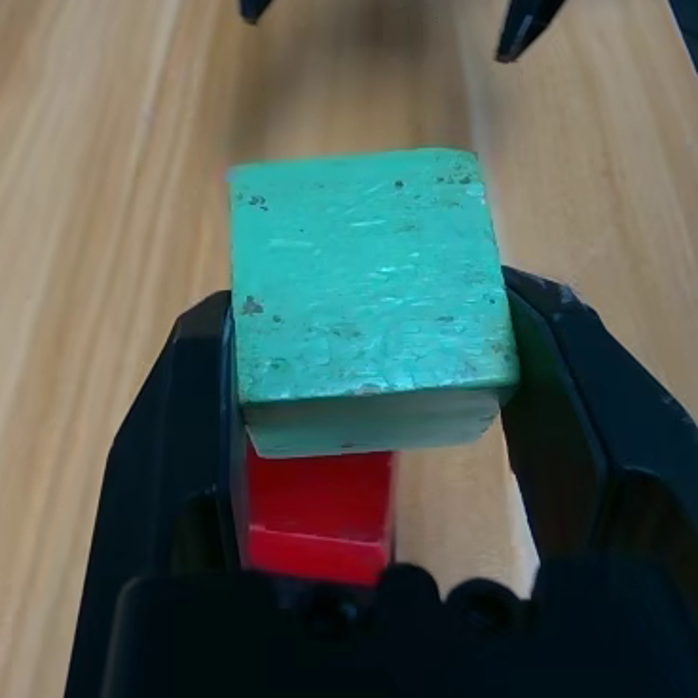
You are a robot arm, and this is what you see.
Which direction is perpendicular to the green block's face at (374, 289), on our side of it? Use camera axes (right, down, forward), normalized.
[0.06, -0.35, -0.93]
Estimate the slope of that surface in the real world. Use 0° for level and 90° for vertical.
11 deg
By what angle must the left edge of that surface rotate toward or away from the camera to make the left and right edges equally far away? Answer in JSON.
{"turn": "away", "degrees": 5}
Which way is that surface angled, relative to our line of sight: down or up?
up
